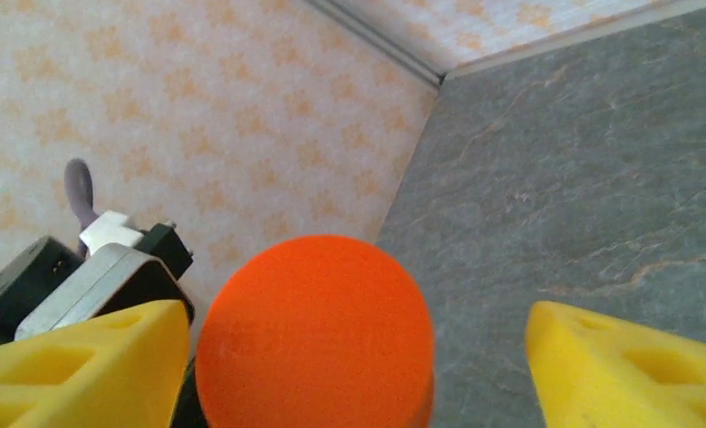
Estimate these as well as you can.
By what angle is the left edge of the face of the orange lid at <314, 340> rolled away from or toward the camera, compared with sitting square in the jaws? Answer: Away by 7 degrees.
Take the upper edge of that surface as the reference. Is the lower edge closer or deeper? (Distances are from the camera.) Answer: Closer.
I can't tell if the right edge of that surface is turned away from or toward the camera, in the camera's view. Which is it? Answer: Toward.
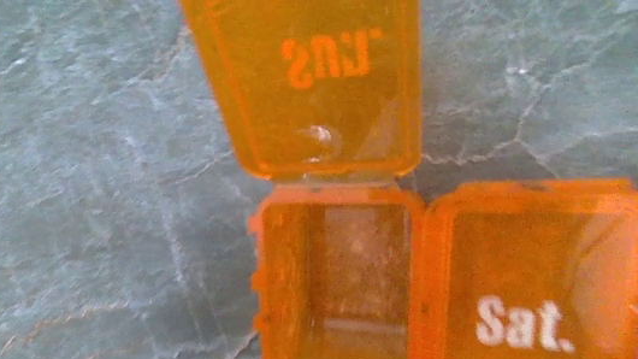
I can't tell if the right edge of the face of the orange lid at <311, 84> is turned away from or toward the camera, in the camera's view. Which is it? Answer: Toward.
